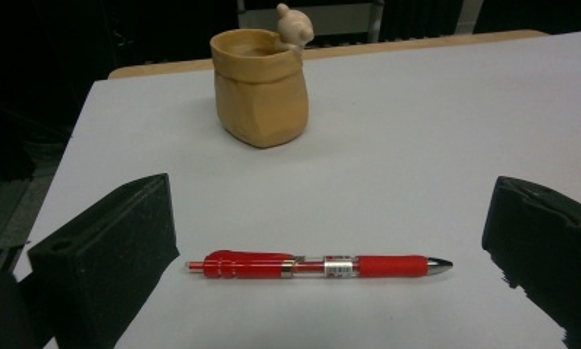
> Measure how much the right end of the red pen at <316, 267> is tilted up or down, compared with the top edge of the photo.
0°
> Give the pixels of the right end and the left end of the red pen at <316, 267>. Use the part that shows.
<452, 267> and <186, 265>
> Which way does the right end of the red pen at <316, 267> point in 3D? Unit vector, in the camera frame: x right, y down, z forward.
[1.00, 0.01, -0.02]
